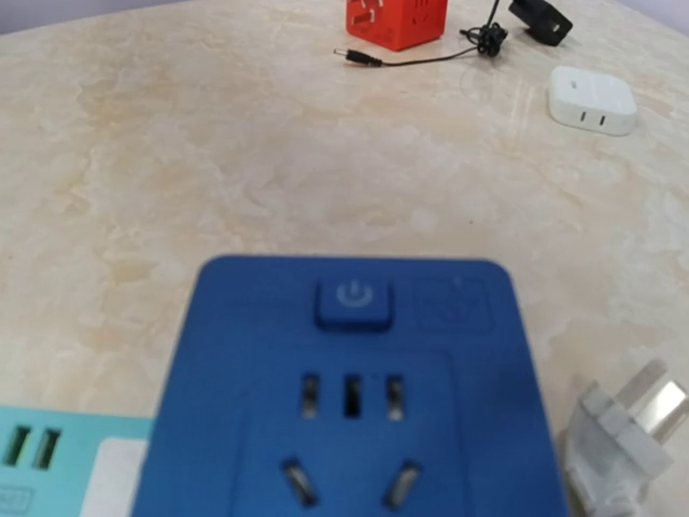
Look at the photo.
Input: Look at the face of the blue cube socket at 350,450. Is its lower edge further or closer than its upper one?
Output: closer
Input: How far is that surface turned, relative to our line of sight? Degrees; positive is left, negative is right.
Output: -4
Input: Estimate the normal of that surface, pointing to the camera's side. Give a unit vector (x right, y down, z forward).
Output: x=0.05, y=-0.72, z=-0.70
